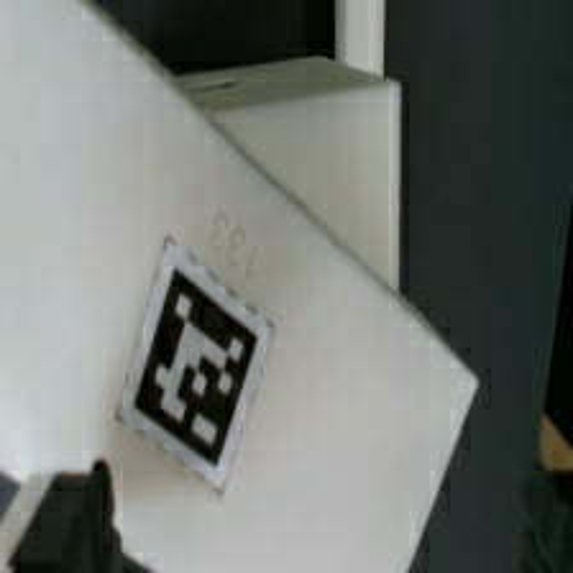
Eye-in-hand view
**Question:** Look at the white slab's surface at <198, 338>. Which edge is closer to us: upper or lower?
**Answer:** The upper edge

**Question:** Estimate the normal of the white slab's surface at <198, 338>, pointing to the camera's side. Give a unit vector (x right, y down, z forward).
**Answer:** x=0.13, y=0.28, z=-0.95

